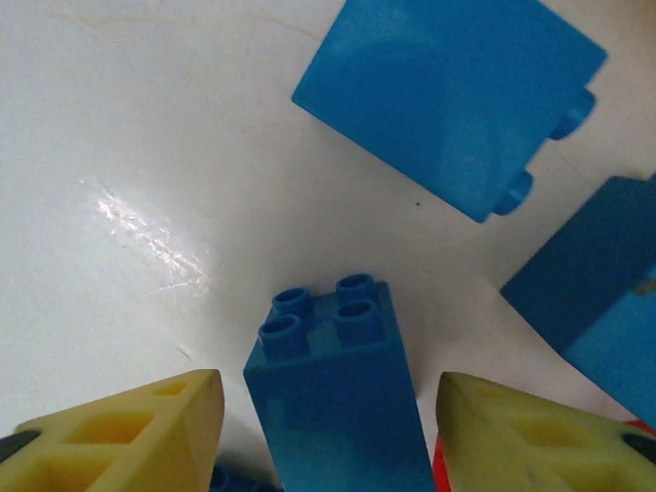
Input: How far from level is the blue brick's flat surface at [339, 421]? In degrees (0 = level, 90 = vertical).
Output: 1 degree
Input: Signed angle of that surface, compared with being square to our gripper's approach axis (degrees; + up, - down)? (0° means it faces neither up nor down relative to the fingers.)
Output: 12
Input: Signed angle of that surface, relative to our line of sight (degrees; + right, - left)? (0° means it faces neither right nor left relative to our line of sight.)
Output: -3
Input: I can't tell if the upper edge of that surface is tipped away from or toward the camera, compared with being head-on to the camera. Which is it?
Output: Toward the camera
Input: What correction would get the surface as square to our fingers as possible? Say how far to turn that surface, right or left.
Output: Turn it 4 degrees right
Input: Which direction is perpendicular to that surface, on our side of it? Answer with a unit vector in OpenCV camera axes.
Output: [-0.07, 0.25, -0.97]
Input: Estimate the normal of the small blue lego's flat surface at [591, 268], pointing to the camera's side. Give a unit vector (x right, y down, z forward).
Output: [-0.80, -0.59, -0.13]
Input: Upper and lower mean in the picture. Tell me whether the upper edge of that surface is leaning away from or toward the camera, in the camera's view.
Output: Away from the camera
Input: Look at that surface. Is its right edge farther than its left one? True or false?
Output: False
